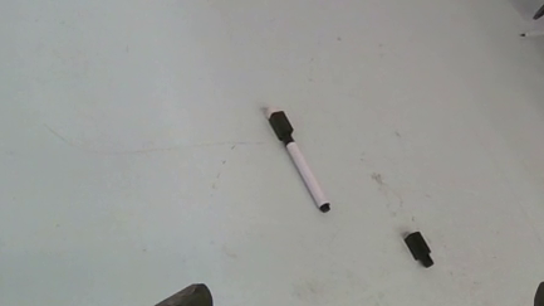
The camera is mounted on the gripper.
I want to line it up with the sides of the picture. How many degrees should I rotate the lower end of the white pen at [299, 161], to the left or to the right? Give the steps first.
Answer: Ends: lower [326, 211]; upper [271, 109]
Result: turn it 28 deg to the left
